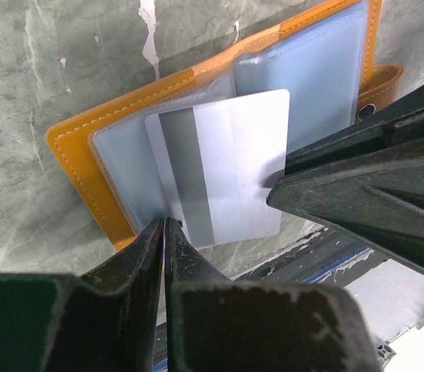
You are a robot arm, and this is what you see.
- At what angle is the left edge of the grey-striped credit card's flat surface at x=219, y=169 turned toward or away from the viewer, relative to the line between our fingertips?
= 4 deg toward the viewer
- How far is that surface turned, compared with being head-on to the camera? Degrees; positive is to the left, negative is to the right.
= -12
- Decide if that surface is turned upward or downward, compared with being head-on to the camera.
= downward
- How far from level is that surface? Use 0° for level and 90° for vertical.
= 23 deg
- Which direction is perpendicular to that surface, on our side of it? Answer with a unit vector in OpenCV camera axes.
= [0.15, 0.65, -0.74]
